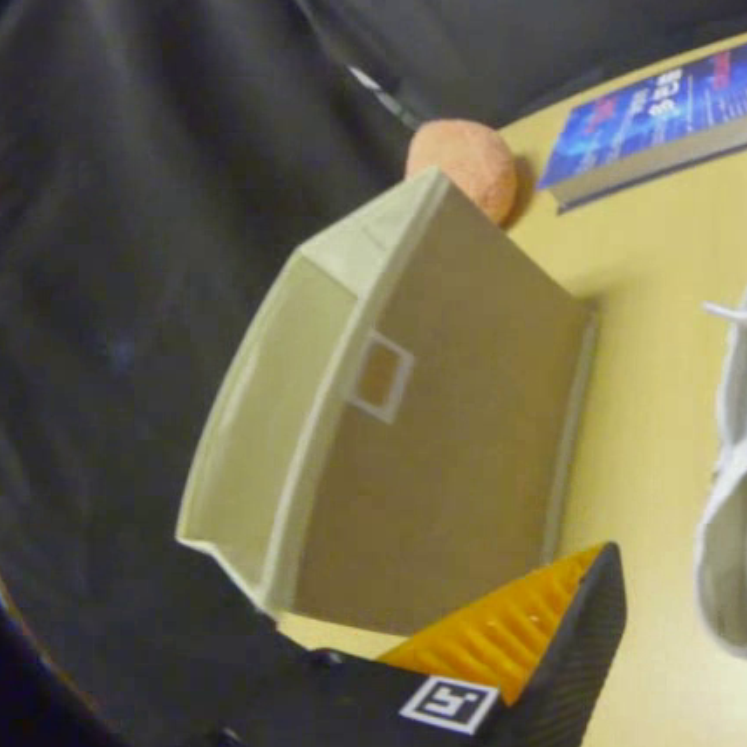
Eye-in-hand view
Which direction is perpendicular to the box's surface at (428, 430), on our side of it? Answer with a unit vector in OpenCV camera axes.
[0.53, -0.11, -0.84]

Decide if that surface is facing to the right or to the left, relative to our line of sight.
Right

